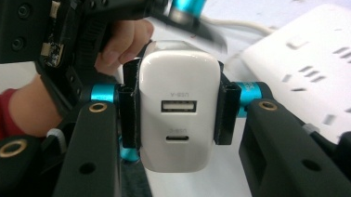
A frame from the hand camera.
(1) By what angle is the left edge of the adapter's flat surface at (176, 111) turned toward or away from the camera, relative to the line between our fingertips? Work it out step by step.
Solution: Normal (right, down, forward): (0.09, 0.34, -0.94)
Line between the fingertips: (0.99, 0.00, 0.11)
Result: Away by 1 deg
